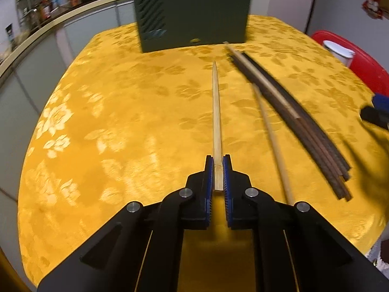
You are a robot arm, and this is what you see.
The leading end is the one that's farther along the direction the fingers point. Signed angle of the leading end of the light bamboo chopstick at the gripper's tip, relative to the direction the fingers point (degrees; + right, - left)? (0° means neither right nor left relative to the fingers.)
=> -1
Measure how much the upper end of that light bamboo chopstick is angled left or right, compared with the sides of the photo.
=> left by 2°
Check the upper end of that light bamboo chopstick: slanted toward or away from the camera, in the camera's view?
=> away from the camera
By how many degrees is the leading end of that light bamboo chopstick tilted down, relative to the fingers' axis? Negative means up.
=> -31
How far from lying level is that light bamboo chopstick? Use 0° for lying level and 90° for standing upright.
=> 3°
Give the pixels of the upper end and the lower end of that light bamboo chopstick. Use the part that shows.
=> (214, 61) and (219, 190)
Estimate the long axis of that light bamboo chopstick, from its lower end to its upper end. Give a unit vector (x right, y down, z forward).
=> x=0.06, y=-0.82, z=0.57
